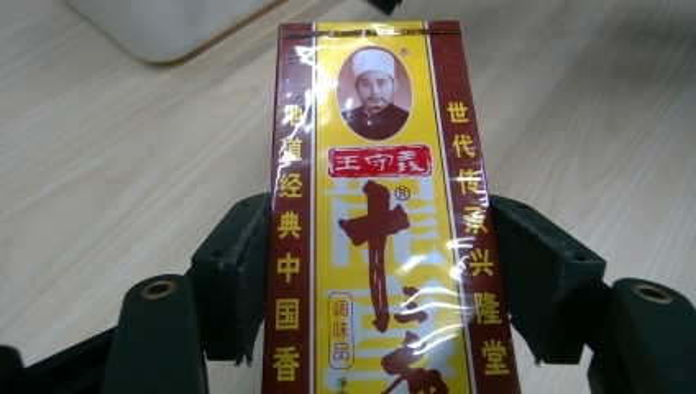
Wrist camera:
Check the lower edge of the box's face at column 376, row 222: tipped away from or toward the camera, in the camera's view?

Toward.

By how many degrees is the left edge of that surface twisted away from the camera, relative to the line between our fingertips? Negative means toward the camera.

0

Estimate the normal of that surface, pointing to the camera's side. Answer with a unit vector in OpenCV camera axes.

[-0.01, -0.35, -0.94]

